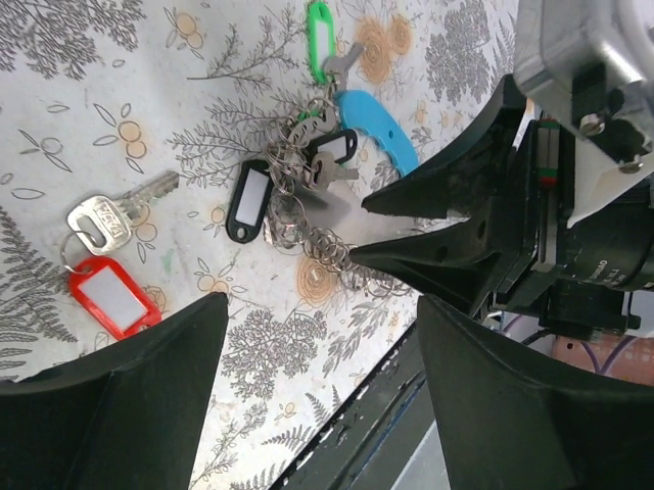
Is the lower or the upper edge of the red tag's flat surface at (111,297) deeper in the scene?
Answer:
Lower
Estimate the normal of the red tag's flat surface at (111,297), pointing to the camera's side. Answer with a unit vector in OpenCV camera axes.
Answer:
(0.69, 0.14, -0.71)
